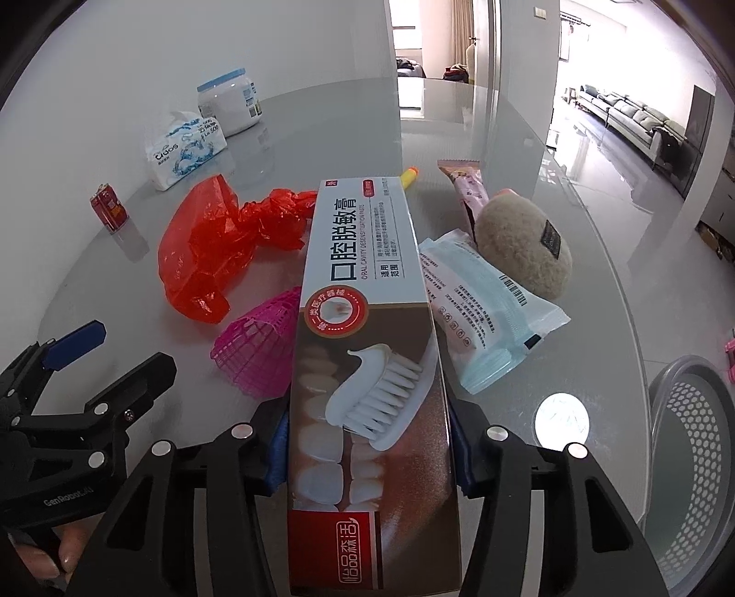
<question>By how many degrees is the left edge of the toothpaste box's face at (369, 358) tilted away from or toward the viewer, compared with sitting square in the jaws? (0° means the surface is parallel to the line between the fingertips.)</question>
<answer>1 degree away from the viewer.</answer>
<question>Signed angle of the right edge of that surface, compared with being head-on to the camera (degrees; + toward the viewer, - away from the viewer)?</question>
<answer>1</answer>
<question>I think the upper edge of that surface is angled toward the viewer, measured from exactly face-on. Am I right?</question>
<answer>No.</answer>
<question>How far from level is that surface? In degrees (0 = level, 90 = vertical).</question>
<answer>5 degrees.</answer>
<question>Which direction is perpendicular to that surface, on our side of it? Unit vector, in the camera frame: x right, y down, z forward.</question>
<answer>[-0.02, -0.61, -0.79]</answer>
